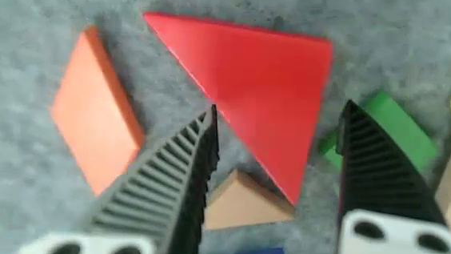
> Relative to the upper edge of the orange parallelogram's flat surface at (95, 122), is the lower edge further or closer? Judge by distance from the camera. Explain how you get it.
Normal (right, down, forward): x=-0.01, y=0.43, z=-0.90
Result: further
